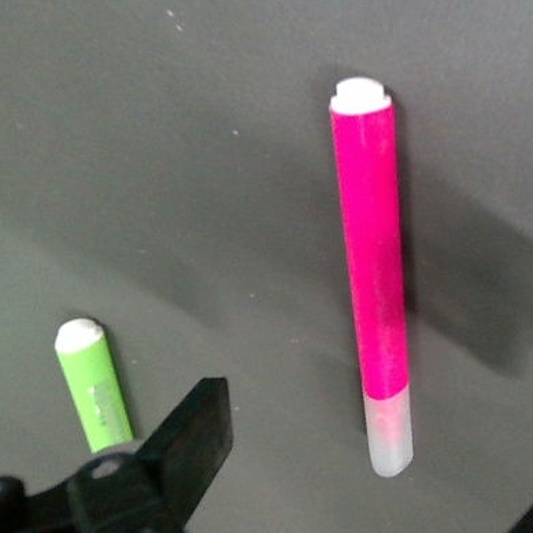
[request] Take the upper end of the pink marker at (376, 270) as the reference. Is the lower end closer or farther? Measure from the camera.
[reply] farther
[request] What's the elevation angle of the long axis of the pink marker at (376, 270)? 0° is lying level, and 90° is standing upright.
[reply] 3°
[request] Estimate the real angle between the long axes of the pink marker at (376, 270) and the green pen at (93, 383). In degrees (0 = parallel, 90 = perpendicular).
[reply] 5°
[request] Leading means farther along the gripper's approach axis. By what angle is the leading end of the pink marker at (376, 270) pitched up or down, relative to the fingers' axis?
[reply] 66° down
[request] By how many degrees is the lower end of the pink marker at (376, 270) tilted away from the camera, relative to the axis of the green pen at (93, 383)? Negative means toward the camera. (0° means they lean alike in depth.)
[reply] 5
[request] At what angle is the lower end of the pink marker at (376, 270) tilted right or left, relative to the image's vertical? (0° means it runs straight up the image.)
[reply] 4° right
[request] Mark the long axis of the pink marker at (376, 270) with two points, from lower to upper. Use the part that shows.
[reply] (390, 477) and (362, 76)
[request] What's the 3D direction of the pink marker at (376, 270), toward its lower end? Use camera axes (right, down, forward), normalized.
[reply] x=0.16, y=0.82, z=0.55
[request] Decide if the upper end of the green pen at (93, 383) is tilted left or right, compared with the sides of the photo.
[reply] left
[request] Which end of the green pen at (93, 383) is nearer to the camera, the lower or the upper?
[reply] upper
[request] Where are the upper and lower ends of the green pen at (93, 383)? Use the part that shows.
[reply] (74, 319) and (113, 448)
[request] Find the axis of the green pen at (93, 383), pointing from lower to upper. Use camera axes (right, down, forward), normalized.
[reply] x=-0.11, y=-0.86, z=-0.49
